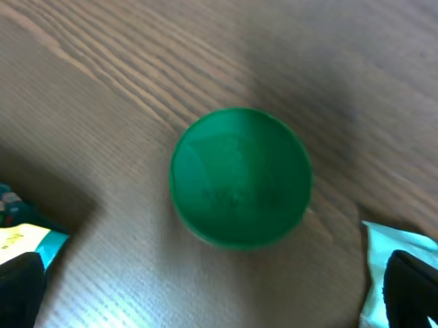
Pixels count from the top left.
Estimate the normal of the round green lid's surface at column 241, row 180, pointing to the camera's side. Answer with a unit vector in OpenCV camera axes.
x=0.08, y=-0.22, z=-0.97
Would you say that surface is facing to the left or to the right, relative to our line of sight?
to the right
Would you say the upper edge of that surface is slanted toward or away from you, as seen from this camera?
away from me
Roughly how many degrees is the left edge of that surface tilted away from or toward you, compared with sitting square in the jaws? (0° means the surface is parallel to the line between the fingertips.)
1° away from me
